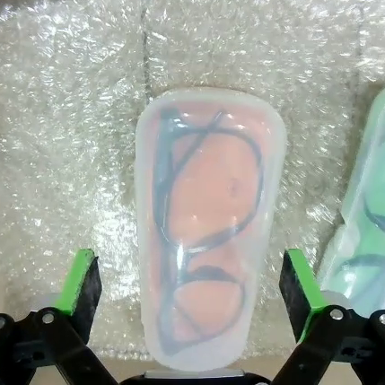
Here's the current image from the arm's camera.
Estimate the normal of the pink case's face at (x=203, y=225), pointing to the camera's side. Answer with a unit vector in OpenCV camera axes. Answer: (-0.08, 0.43, -0.90)
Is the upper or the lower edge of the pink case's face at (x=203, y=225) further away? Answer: lower
